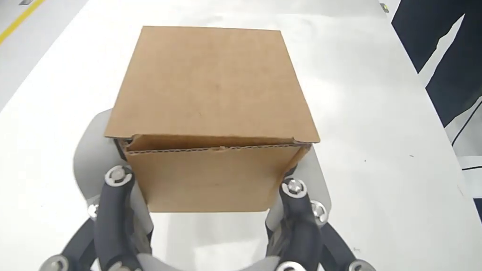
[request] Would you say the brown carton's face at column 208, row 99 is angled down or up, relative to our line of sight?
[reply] Up
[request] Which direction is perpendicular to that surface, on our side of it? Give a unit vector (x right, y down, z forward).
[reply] x=0.15, y=-0.58, z=-0.80
